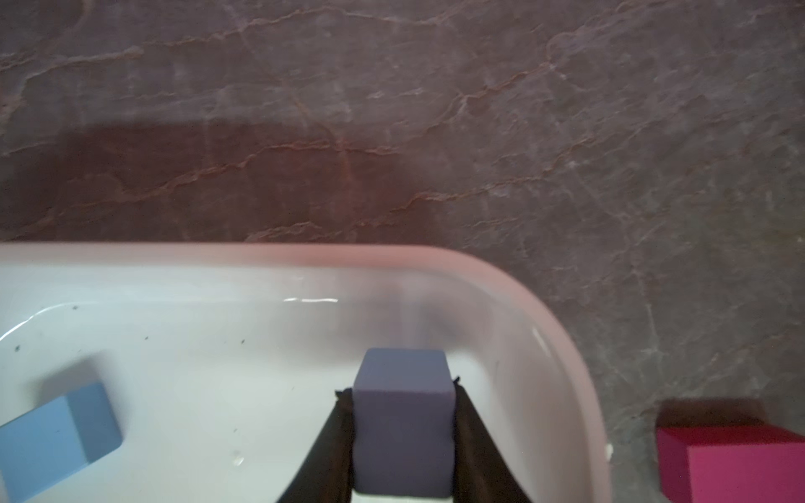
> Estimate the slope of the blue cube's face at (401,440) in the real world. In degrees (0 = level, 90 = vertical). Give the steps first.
Normal (right, down, forward): [0.01, -0.02, -1.00]
Up: [0.06, -0.11, -0.99]
Result: 6°.
